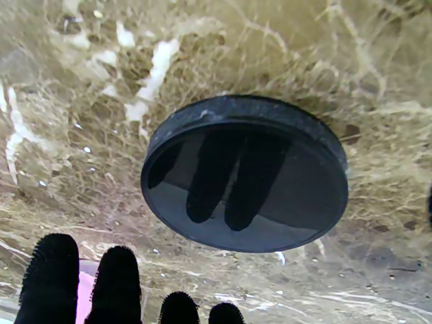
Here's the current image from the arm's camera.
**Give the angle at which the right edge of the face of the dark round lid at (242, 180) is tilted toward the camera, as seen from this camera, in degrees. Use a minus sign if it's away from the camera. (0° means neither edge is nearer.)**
10

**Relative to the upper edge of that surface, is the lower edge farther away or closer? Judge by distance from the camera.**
farther away

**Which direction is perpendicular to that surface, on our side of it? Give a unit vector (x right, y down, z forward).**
(-0.17, 0.67, -0.73)

